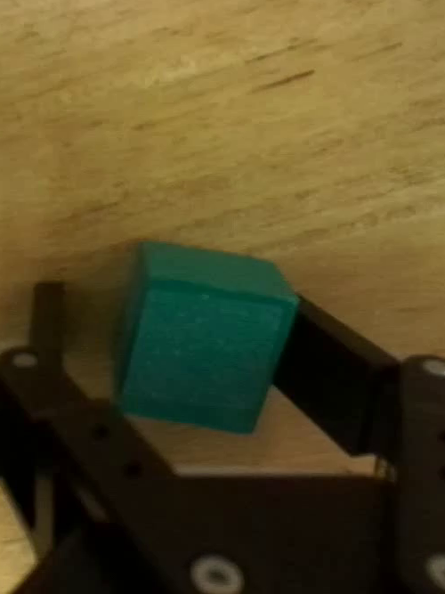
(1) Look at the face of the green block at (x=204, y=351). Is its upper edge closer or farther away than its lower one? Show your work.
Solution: Normal (right, down, forward): (0.17, 0.40, -0.90)
Result: Closer
